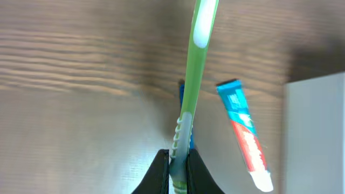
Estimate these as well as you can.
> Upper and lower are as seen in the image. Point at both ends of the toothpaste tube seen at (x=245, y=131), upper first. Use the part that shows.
(x=227, y=80) and (x=266, y=192)
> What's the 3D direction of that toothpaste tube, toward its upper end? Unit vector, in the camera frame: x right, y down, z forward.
[-0.30, -0.95, 0.12]
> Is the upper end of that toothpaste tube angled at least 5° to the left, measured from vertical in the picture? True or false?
true
